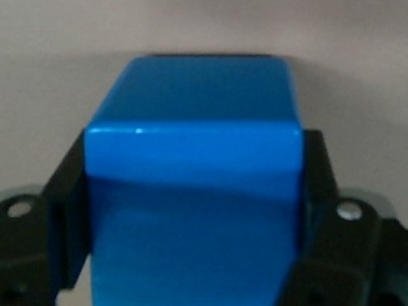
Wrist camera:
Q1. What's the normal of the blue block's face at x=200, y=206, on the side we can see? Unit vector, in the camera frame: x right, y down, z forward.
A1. [-0.06, 0.40, -0.92]

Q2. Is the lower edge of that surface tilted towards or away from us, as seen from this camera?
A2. Away.

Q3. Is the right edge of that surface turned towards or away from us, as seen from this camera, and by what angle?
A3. 4° towards.

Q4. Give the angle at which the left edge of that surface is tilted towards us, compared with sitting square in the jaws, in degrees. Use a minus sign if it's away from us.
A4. 0

